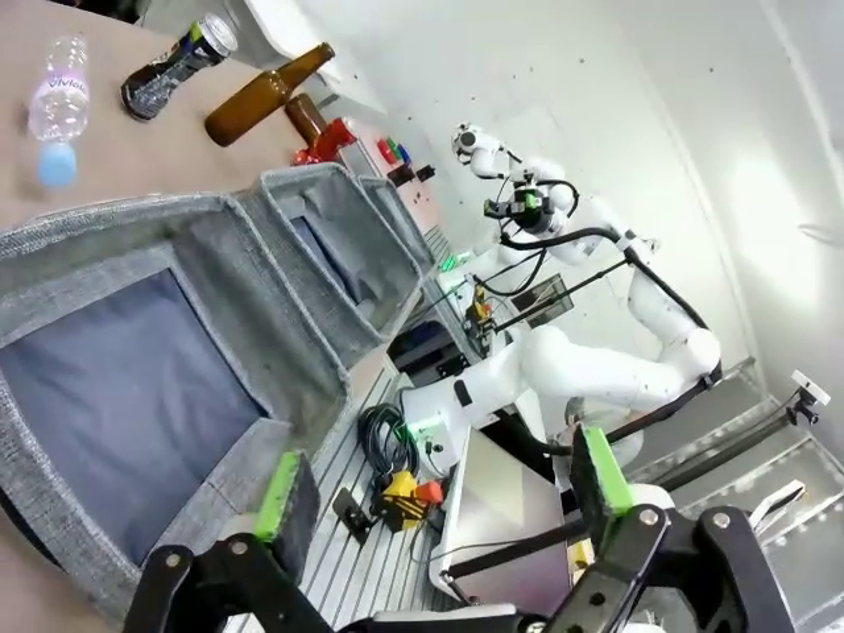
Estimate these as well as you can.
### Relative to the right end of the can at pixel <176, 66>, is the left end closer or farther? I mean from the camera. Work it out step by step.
Ends: left <125, 108>; right <229, 27>
Axis, right to left (right, down, forward): (-0.89, 0.41, 0.20)
Result: farther

